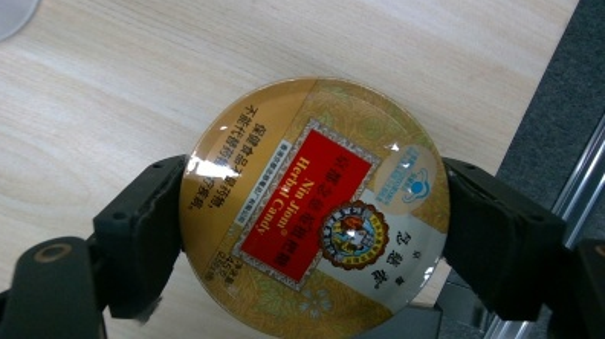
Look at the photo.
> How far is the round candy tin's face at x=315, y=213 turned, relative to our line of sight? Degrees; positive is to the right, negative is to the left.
7
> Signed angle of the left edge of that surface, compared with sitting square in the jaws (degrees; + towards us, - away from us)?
1
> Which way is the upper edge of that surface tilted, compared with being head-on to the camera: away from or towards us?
Towards.
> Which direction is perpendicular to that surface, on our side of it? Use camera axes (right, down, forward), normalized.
[0.08, 0.13, -0.99]
